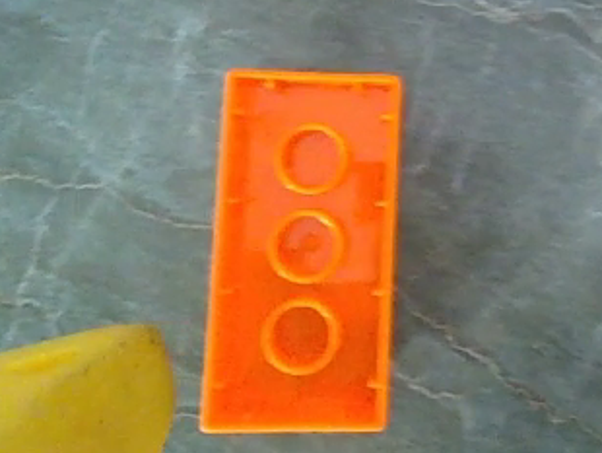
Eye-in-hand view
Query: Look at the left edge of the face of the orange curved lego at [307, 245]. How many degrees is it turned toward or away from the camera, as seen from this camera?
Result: away from the camera by 5 degrees
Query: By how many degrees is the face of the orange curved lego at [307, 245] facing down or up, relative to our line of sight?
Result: down by 3 degrees
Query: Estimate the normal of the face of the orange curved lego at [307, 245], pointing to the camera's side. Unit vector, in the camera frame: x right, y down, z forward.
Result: x=-0.10, y=0.03, z=-0.99
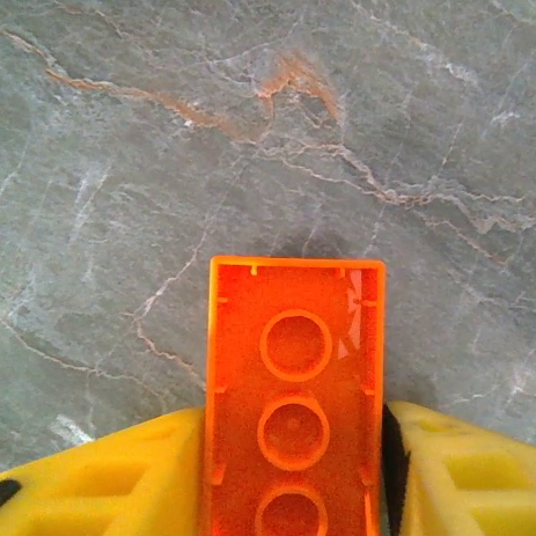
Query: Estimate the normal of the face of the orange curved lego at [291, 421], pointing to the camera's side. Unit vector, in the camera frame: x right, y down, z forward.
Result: x=-0.03, y=-0.01, z=-1.00
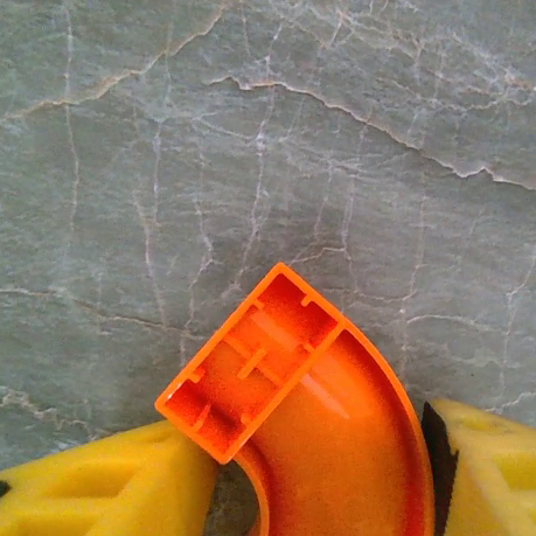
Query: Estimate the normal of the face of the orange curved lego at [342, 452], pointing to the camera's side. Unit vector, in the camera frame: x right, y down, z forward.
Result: x=-0.12, y=0.10, z=-0.99
